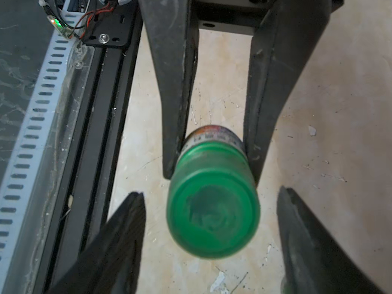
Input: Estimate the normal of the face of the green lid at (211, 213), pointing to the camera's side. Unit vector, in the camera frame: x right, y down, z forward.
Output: (-0.04, 0.38, -0.92)
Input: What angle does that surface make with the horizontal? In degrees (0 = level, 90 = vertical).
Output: 30°
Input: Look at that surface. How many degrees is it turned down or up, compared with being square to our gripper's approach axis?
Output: up by 22°
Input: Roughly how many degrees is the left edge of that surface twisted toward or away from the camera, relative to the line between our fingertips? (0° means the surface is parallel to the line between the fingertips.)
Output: toward by 1°
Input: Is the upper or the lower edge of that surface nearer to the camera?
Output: upper
